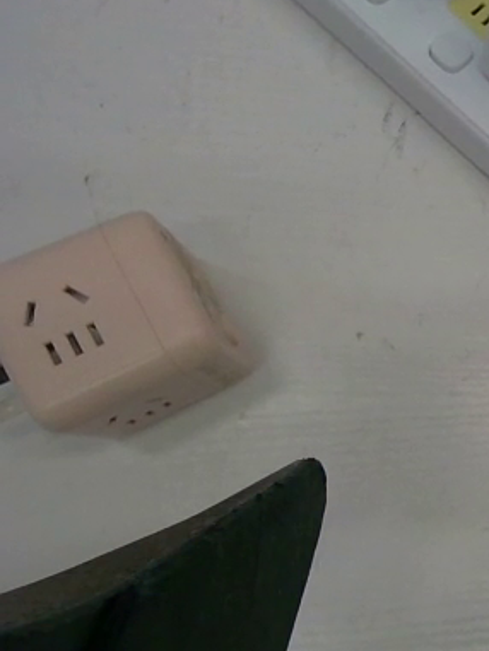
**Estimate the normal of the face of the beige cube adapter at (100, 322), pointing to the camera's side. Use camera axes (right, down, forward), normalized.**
x=-0.20, y=-0.20, z=-0.96

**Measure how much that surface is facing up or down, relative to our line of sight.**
Up by 12°.

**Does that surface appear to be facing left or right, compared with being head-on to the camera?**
Left.

